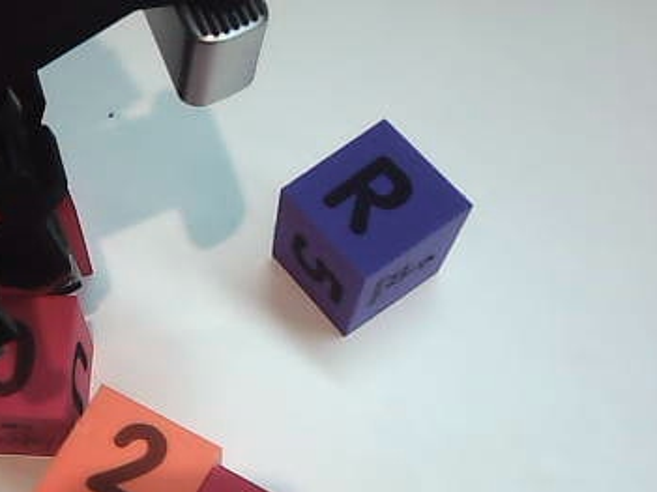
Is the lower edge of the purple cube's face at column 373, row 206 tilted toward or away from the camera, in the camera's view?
toward
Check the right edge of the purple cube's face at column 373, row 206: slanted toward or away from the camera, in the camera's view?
away
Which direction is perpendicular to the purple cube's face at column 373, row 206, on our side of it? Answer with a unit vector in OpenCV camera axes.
x=0.11, y=-0.50, z=-0.86
